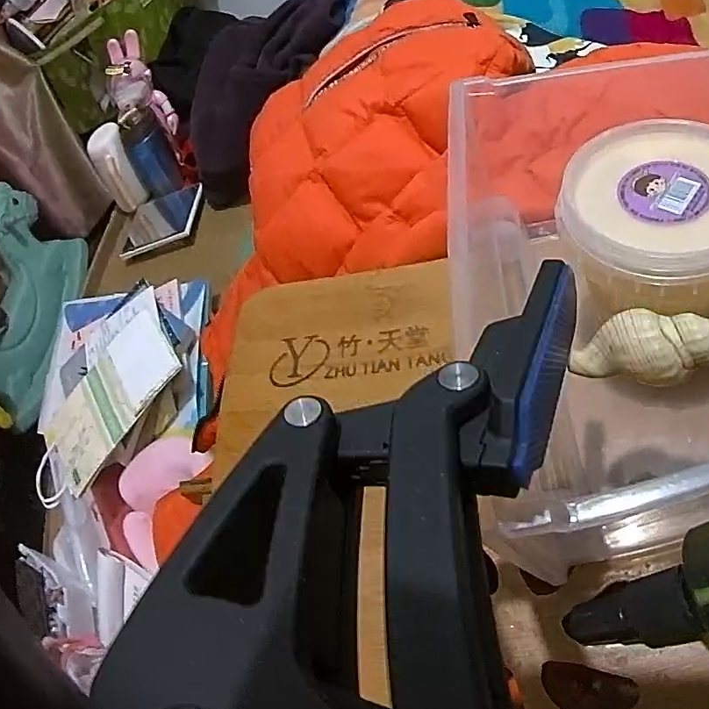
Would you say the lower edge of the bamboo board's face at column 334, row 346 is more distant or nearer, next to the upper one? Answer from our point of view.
nearer

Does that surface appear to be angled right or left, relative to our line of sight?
left

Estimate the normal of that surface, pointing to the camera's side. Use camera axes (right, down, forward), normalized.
(-0.40, -0.54, -0.74)

